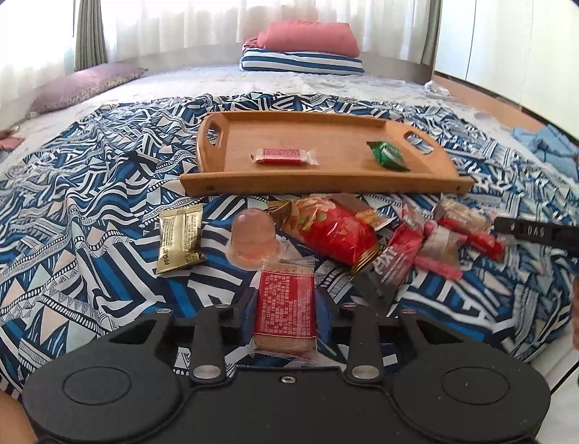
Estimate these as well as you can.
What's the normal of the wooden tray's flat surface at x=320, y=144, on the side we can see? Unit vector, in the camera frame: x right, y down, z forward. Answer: (0.08, -0.80, -0.60)
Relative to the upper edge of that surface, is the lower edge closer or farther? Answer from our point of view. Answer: Closer
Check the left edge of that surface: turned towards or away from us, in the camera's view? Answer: Towards
